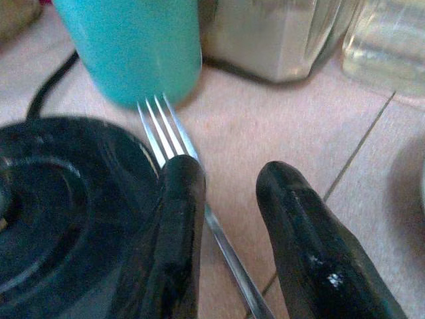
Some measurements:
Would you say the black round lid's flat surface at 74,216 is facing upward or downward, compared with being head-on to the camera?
upward
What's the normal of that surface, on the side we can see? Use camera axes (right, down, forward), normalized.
[0.01, -0.59, -0.81]
